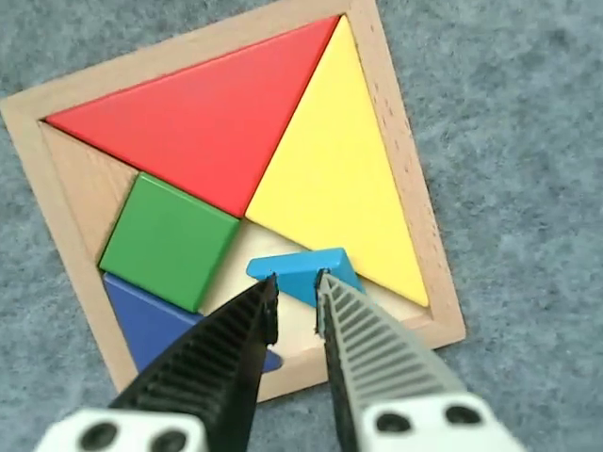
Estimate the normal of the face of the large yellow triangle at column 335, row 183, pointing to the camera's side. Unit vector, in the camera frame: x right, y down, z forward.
x=-0.01, y=0.14, z=-0.99
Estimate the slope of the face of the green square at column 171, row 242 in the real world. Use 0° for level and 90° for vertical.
1°
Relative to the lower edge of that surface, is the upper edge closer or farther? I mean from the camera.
Closer
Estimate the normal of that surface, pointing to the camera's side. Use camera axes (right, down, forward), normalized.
x=-0.03, y=0.15, z=-0.99
